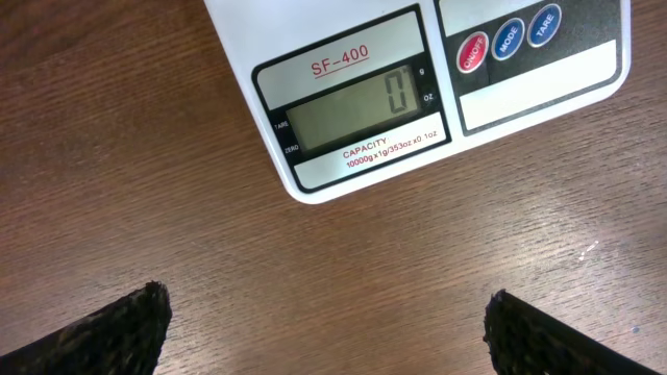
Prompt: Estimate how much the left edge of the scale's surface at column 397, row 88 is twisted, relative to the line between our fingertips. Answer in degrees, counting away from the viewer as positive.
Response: -4

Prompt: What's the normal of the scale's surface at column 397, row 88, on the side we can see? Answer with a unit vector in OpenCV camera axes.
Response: (0.06, 0.34, -0.94)

